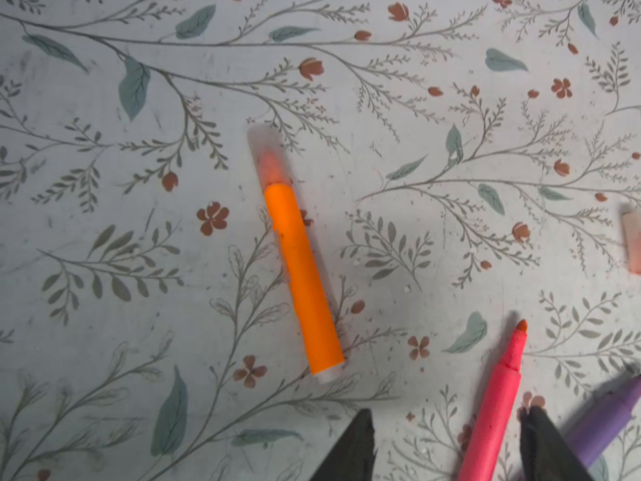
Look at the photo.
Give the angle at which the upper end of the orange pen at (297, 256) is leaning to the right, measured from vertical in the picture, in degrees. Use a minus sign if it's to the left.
-15
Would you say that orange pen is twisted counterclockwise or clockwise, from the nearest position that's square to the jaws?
Counterclockwise.
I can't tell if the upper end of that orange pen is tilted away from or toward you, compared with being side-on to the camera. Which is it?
Away from me.
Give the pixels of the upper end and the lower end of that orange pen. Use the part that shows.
(262, 124) and (331, 380)
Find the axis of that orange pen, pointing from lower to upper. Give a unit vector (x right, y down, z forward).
(-0.26, -0.90, 0.35)
